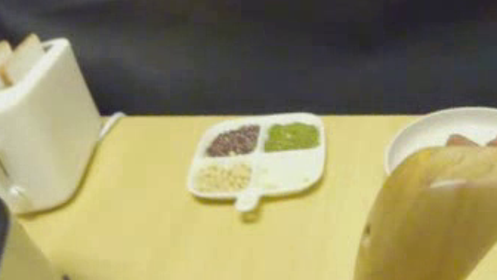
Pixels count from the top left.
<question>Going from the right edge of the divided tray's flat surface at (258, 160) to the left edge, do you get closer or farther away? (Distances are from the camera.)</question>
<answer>farther away</answer>
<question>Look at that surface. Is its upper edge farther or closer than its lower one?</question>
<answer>farther</answer>
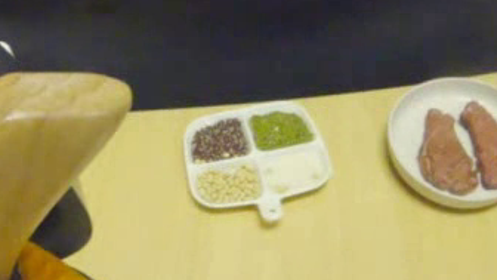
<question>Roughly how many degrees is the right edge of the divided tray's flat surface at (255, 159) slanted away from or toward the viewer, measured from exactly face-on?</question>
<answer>0°</answer>
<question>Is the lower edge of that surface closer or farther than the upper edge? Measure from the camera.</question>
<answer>closer</answer>
